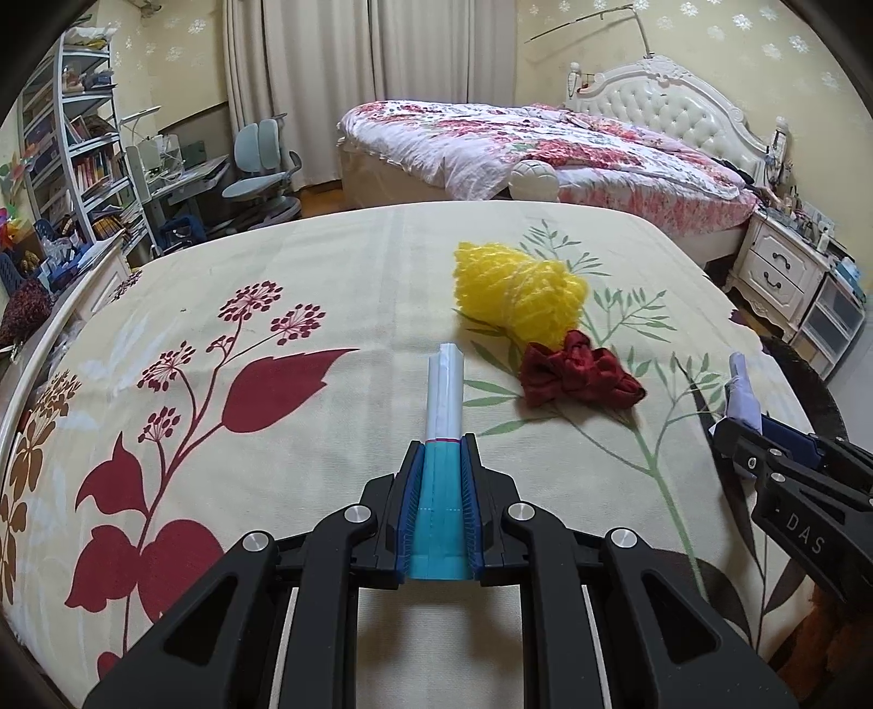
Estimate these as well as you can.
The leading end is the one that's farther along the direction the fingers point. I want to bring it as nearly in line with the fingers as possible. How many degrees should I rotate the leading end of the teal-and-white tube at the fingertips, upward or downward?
turn it 27 deg down

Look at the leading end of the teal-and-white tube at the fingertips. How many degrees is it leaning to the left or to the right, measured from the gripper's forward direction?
3 deg right

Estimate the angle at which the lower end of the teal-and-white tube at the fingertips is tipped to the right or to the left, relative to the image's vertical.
3 deg left

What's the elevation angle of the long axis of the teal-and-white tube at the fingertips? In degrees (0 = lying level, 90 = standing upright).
5 deg

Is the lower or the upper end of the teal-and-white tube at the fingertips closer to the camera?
lower

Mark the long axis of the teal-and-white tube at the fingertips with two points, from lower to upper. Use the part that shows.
(435, 579) and (447, 343)

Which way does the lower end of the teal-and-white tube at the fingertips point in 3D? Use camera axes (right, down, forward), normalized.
x=-0.05, y=0.64, z=-0.76

